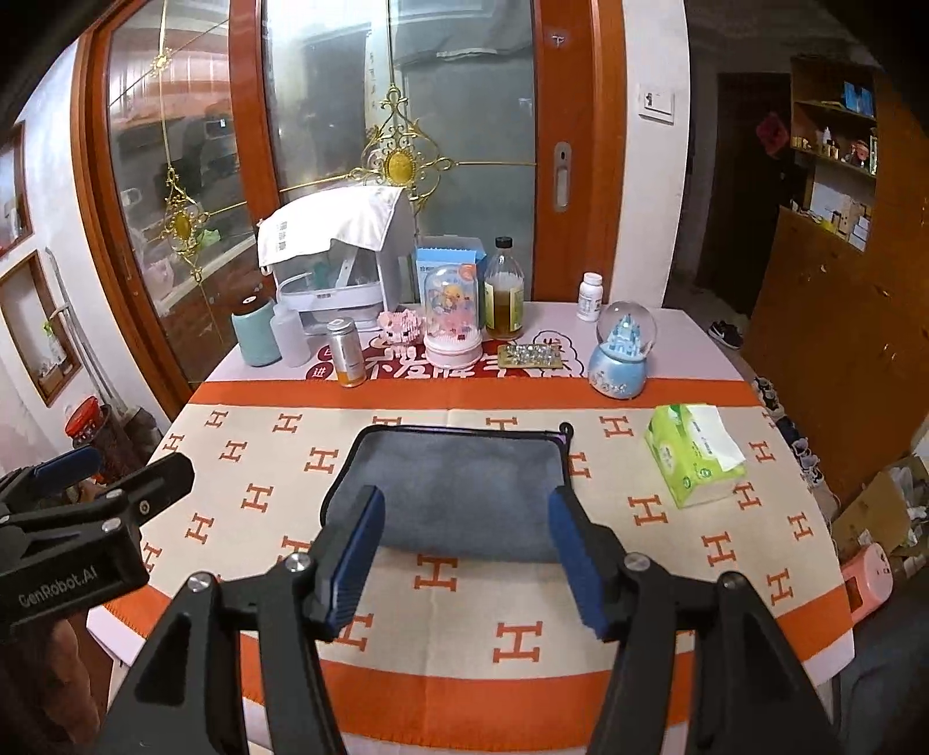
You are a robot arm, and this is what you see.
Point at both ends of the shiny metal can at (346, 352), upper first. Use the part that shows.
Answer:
(340, 317) and (354, 387)
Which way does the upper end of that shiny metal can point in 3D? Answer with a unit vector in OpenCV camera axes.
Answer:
[-0.03, -0.86, -0.52]
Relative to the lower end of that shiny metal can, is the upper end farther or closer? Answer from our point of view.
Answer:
closer
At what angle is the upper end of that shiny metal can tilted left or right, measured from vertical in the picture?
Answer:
left by 11 degrees
